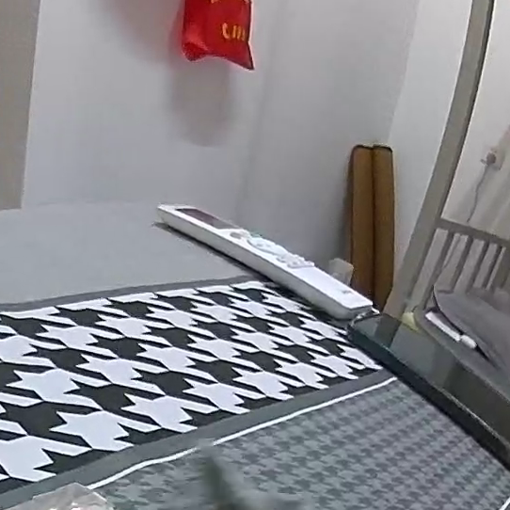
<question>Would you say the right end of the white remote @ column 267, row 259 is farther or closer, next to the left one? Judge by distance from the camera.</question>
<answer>Closer</answer>
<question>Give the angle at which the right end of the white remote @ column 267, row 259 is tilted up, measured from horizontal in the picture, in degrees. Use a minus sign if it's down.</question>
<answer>-29</answer>
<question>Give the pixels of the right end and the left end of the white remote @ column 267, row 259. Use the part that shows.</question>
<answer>column 370, row 320 and column 160, row 206</answer>
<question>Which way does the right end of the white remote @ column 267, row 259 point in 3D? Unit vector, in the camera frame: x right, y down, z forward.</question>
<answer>(0.78, 0.40, -0.49)</answer>
